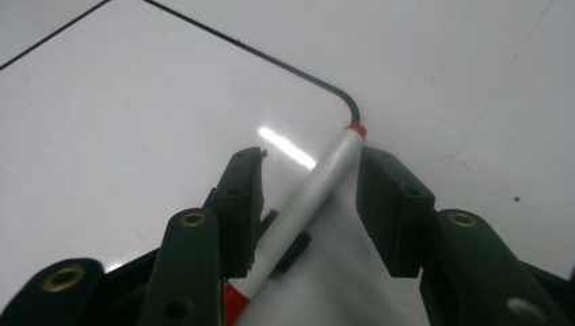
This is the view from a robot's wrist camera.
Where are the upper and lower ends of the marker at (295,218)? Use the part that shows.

(361,125) and (222,320)

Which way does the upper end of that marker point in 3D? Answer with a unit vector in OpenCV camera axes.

x=0.58, y=-0.73, z=0.38

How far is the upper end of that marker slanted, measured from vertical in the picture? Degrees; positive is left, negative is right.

-35

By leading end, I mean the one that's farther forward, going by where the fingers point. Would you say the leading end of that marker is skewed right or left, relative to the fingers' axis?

right

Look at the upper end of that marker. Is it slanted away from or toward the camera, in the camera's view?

away from the camera

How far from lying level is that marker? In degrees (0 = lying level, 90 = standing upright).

1 degree

